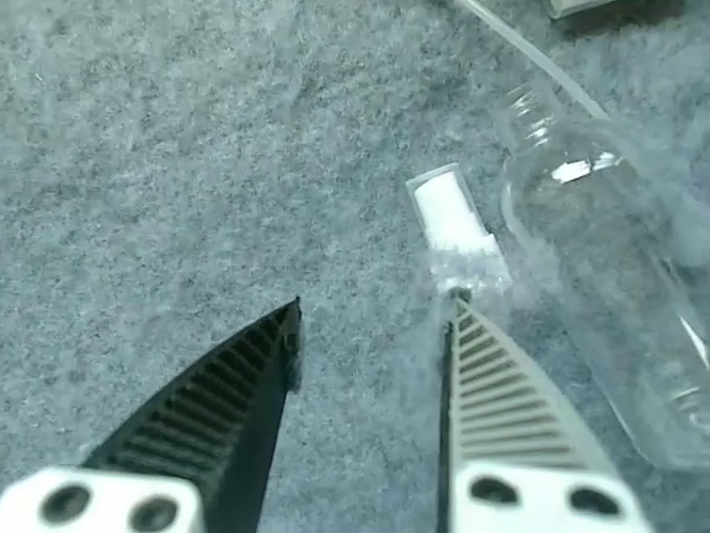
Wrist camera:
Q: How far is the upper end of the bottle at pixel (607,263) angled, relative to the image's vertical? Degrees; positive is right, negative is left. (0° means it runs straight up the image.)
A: -20
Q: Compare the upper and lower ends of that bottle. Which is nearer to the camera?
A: Upper
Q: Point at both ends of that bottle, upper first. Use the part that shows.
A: (540,78) and (682,471)
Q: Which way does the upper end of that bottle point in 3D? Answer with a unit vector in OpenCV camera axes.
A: x=-0.35, y=-0.93, z=-0.10
